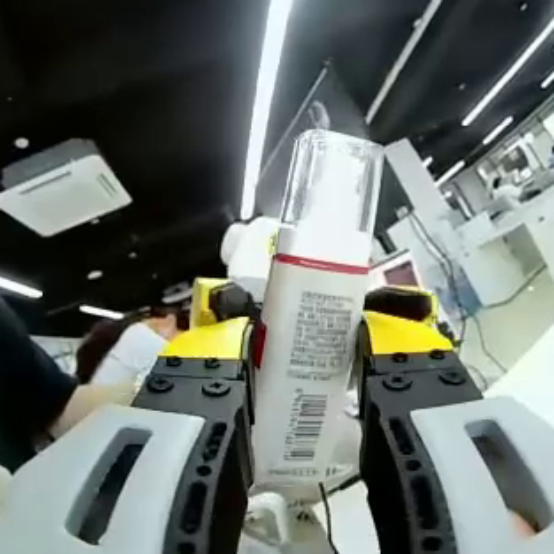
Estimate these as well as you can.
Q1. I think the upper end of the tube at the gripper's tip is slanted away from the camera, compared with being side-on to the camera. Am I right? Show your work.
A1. Ends: upper (340, 132); lower (282, 488)
Axis, lower to upper (right, down, forward): (0.15, -0.98, -0.13)
Result: no

